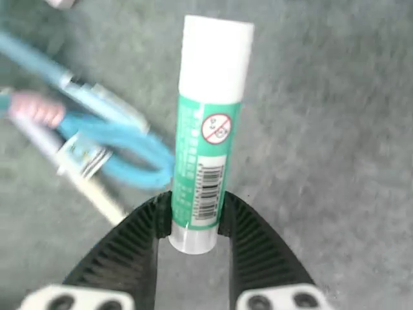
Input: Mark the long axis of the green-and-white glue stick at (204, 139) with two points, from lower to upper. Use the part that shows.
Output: (191, 253) and (219, 19)
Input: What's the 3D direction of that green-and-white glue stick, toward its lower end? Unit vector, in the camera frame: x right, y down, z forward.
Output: x=-0.11, y=0.87, z=0.49
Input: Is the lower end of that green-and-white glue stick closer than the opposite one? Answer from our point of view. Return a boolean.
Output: False
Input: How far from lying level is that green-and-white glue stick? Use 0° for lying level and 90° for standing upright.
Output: 11°
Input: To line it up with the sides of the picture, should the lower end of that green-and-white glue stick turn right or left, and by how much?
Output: Turn it 7° right
